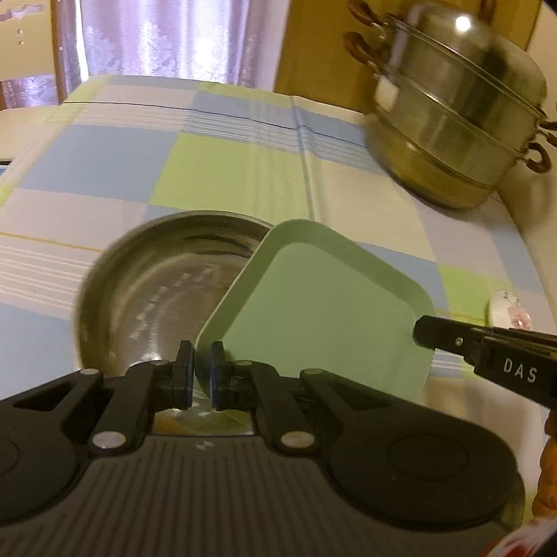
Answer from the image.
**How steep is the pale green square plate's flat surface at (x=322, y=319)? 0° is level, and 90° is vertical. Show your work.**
Normal (right, down, forward): x=0.25, y=-0.41, z=-0.88
Up: x=0.26, y=-0.55, z=-0.80
Result: 9 degrees.

